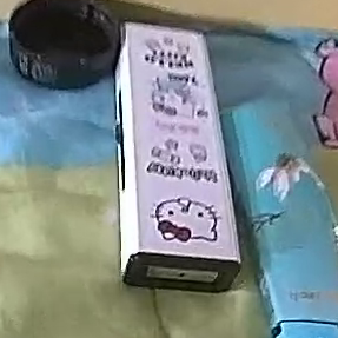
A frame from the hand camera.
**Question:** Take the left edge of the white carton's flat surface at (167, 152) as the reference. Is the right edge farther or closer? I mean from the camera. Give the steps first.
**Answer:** Normal (right, down, forward): x=0.23, y=-0.64, z=-0.74
Result: farther

